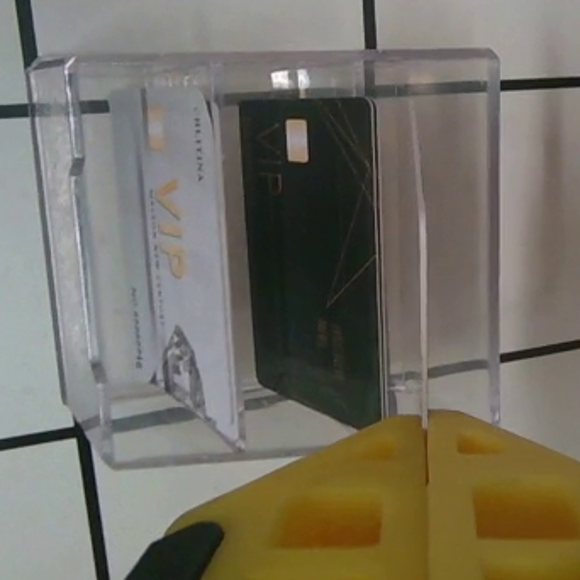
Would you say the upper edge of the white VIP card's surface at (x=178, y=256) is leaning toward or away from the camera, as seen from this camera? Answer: Toward.
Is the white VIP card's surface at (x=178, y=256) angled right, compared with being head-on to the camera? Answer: Nope.
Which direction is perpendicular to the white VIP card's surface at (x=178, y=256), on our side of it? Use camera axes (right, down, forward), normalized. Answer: x=-0.79, y=0.21, z=-0.57
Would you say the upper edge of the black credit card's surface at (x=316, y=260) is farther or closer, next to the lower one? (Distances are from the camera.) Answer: Closer.
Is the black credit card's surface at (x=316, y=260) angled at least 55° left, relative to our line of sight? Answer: Nope.
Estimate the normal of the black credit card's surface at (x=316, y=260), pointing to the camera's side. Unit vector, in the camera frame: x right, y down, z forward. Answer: x=-0.70, y=0.24, z=-0.68
